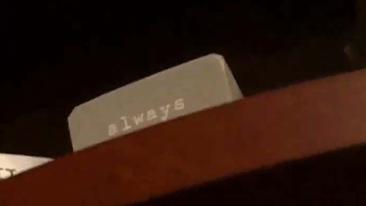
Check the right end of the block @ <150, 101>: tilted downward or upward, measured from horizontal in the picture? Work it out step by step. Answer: Ends: right <235, 71>; left <67, 133>
Result: up
